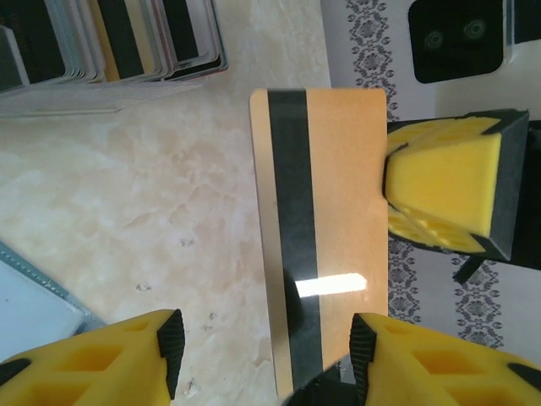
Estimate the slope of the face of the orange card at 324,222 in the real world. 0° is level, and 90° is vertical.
31°
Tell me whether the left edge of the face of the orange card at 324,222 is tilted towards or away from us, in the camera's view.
Towards
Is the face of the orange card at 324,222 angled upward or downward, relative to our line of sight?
Down
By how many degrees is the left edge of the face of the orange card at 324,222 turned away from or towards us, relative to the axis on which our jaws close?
Towards by 30°
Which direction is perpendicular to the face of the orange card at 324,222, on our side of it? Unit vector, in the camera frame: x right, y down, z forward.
[0.51, 0.11, -0.85]
